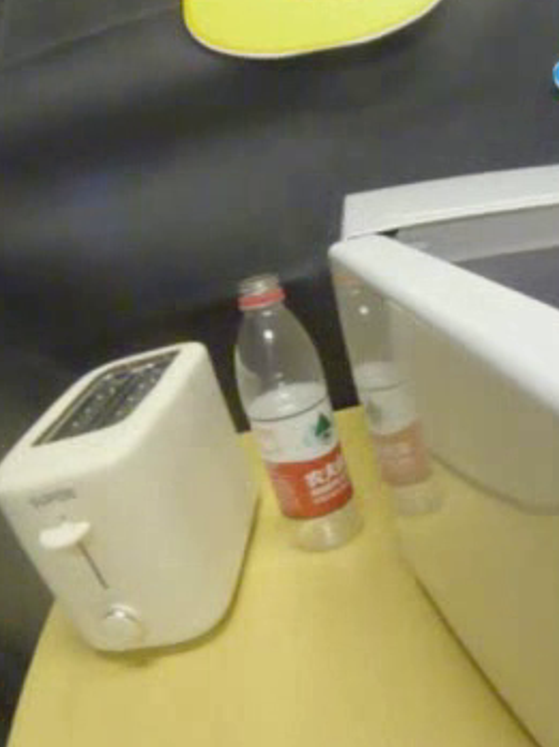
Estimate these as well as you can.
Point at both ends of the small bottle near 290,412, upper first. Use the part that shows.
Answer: 256,276 and 334,547
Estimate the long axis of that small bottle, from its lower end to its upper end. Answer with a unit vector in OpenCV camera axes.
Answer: x=-0.25, y=-0.96, z=-0.14
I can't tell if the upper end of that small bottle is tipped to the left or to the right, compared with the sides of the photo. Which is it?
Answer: Left.
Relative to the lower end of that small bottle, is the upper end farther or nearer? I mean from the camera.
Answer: Nearer.
